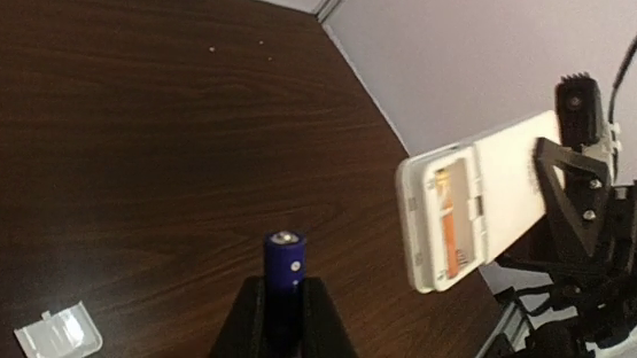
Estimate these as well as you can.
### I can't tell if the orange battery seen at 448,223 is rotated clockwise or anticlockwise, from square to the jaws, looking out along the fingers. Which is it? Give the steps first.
Ends: upper 440,169; lower 453,277
Axis, lower to upper (right, down, forward): (-0.18, -0.97, -0.13)
Fingers: (-0.08, -0.60, 0.80)
Result: anticlockwise

